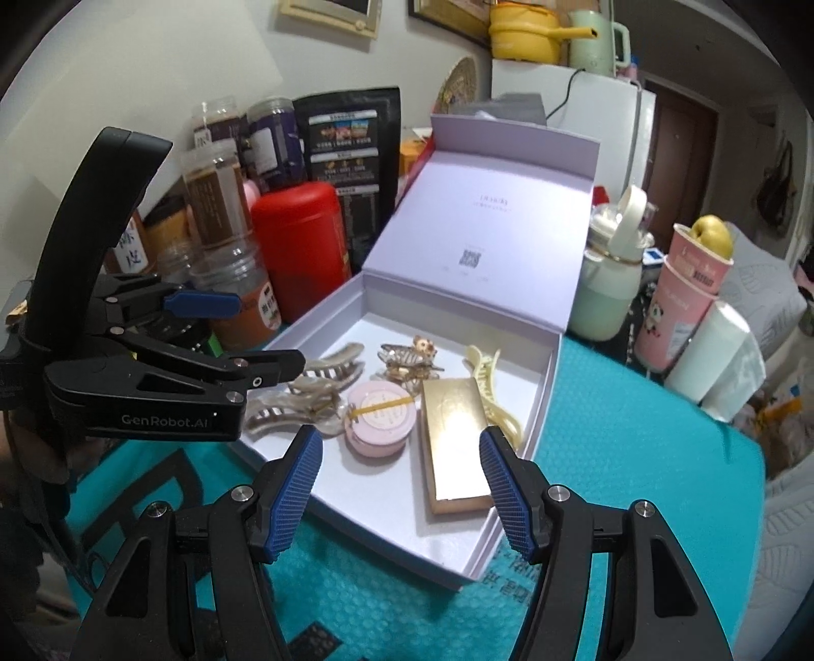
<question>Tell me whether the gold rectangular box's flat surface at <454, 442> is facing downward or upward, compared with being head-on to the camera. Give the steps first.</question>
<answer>Normal (right, down, forward): [-0.01, -0.76, -0.65]
Result: upward</answer>
